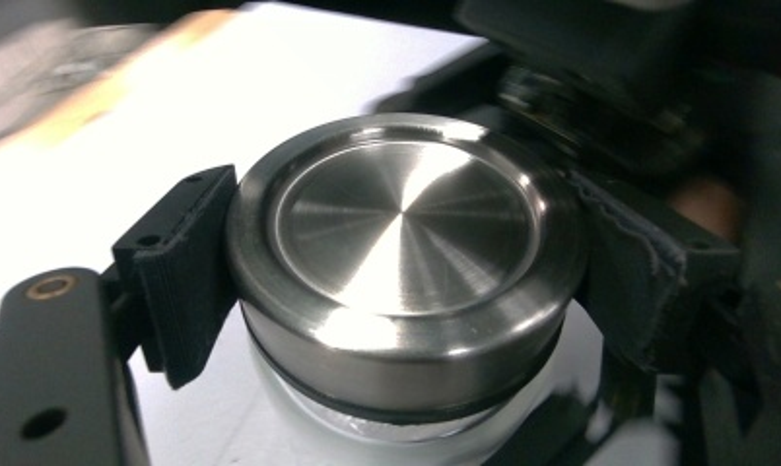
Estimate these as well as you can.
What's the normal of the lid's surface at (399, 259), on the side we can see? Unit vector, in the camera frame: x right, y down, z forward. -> (0.02, -0.66, -0.75)
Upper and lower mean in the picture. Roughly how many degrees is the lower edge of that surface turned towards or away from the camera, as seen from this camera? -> 38° towards the camera.
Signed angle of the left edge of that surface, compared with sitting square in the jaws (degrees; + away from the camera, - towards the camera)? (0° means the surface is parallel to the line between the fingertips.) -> 0
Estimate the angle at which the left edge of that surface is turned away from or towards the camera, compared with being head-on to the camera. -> 3° towards the camera.
